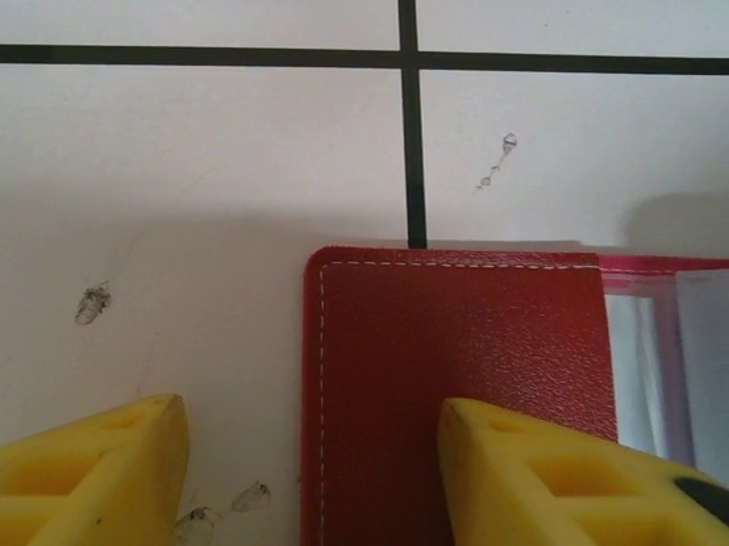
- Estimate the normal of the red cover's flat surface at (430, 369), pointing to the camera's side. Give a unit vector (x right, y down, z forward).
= (0.14, -0.07, -0.99)
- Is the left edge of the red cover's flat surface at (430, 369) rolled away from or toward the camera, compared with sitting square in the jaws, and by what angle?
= toward by 2 degrees
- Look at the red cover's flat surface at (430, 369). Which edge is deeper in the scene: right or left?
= right
